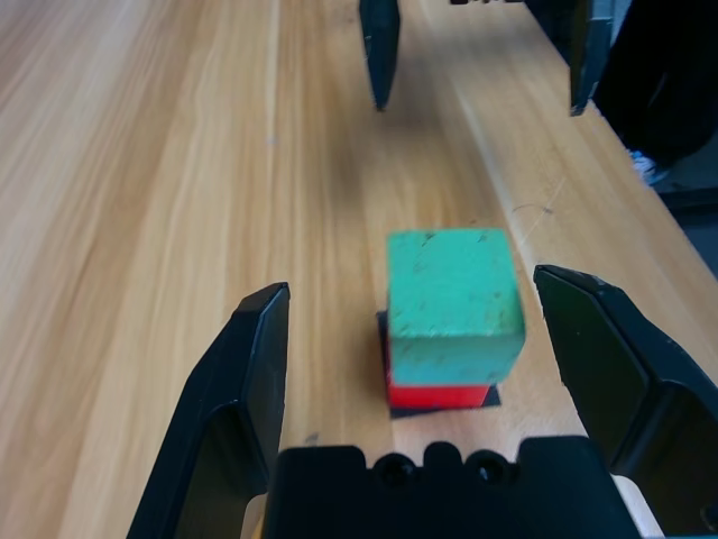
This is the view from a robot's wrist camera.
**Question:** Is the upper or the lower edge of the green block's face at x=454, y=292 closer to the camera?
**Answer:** The lower edge.

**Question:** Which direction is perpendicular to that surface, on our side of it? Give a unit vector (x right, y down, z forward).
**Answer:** (-0.06, -0.59, -0.81)

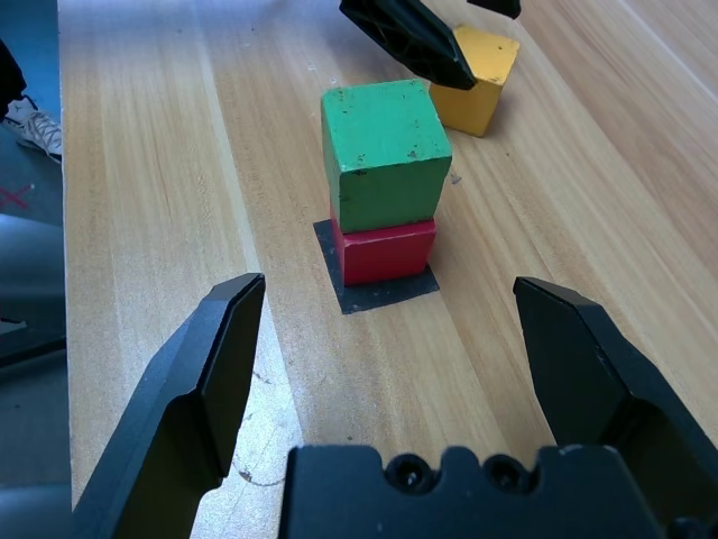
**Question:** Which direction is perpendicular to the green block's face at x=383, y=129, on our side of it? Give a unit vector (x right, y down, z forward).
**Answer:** (0.03, -0.47, -0.88)

